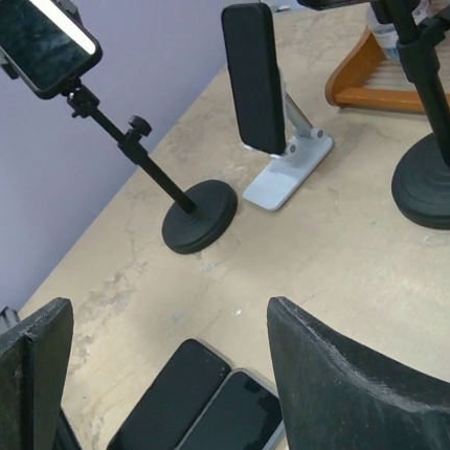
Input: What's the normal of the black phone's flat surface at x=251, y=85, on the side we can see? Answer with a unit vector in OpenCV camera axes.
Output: (-0.81, 0.40, -0.43)
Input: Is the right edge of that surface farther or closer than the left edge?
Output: Closer.
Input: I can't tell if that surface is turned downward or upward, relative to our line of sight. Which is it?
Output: Down.
